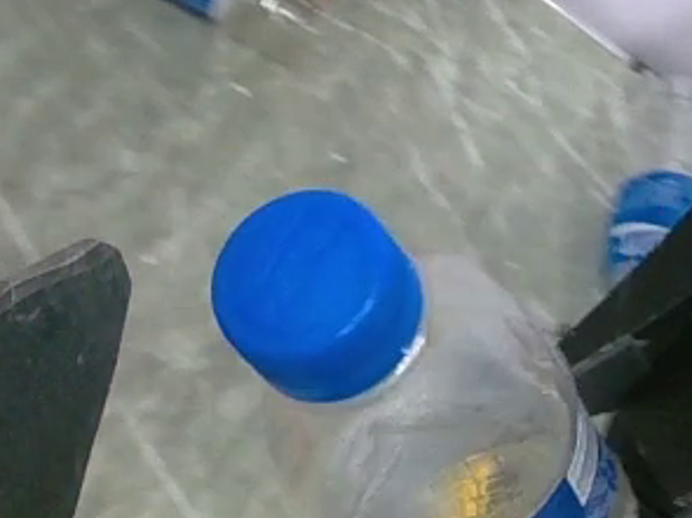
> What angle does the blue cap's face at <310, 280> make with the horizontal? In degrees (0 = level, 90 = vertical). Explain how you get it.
Normal (right, down, forward): x=-0.17, y=-0.46, z=-0.87
Up: x=0.38, y=-0.48, z=-0.79
Result: 32°
